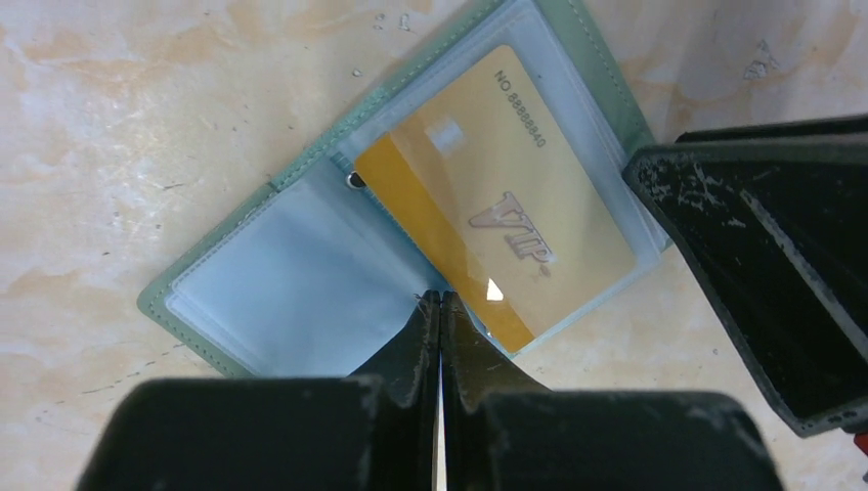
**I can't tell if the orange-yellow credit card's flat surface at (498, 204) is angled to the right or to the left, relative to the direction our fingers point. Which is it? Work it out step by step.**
Normal (right, down, forward): x=0.14, y=0.31, z=-0.94
Fingers: x=0.01, y=-0.76, z=0.65
Result: Right.

